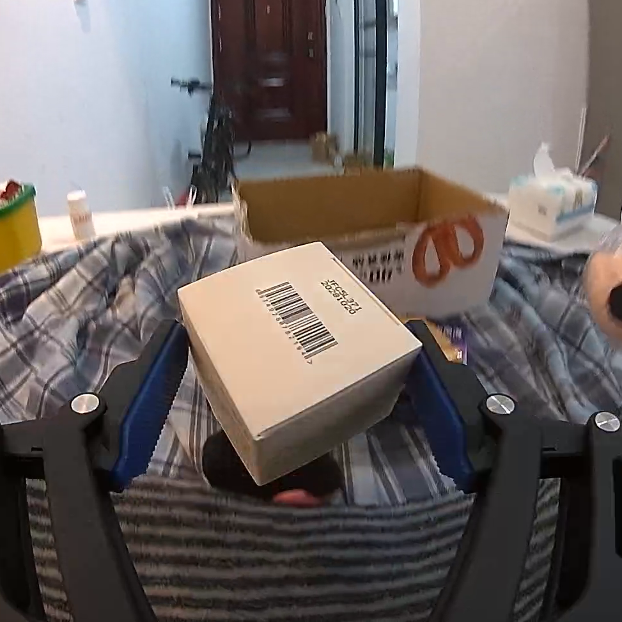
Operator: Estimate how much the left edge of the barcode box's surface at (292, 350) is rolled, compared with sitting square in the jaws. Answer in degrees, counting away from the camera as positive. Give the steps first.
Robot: Normal (right, down, forward): (0.08, -0.61, -0.79)
Line between the fingertips: (1.00, 0.00, 0.06)
Result: -2
